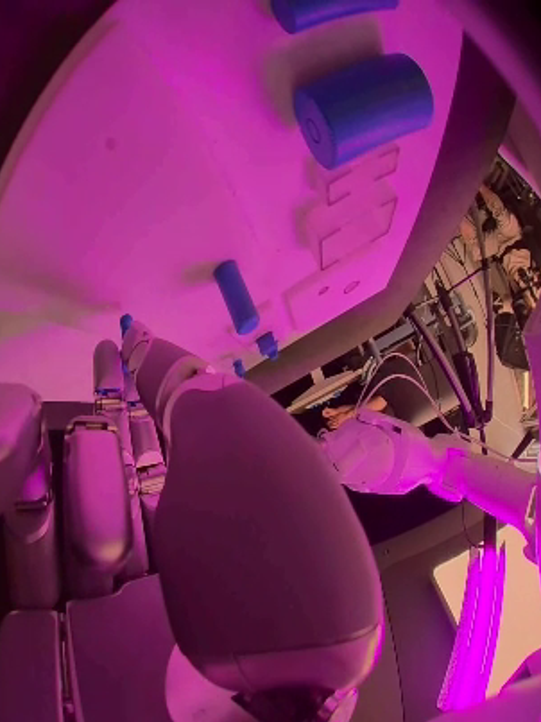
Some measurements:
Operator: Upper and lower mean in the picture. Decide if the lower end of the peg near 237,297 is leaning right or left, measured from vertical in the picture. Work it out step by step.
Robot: Ends: lower 251,332; upper 222,263
Result: right
